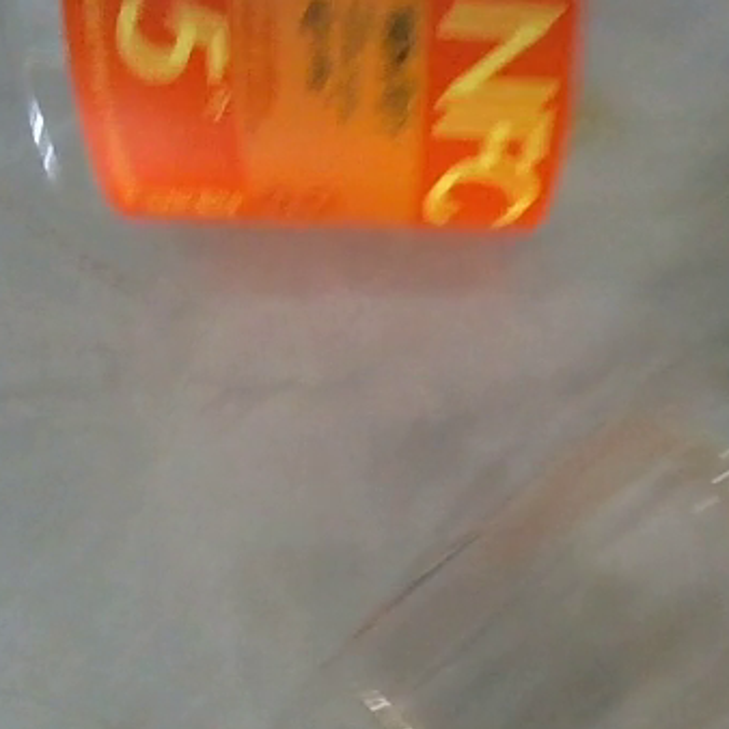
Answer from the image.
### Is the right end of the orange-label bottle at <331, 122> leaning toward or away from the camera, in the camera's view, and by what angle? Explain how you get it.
Ends: right <571, 123>; left <78, 123>
Axis, left to right (right, down, forward): x=0.99, y=0.01, z=-0.15
Result: toward by 11°

